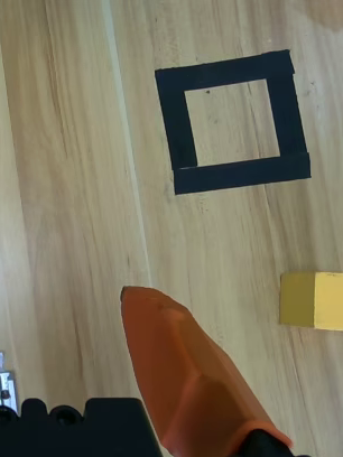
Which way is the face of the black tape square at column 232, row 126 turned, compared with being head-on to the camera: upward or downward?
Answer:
upward
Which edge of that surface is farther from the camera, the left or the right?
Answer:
the right edge
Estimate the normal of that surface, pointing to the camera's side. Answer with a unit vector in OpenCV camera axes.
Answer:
(0.31, -0.16, -0.94)
